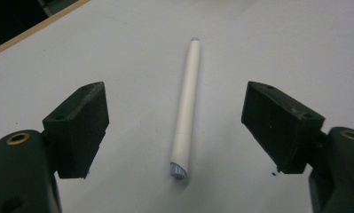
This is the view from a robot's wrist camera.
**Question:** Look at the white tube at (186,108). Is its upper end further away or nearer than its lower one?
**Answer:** Further away

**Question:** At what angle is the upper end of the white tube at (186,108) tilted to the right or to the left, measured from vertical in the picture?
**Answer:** 8 deg to the right

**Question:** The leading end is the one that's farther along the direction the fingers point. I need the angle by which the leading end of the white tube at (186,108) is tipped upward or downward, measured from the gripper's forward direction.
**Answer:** 37 deg upward

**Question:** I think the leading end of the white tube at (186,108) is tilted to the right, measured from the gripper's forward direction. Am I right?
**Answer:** Yes

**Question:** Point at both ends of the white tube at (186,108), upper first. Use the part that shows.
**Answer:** (195,38) and (177,178)

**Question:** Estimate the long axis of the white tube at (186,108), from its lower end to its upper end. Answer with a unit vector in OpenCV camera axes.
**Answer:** (0.14, -0.80, 0.58)

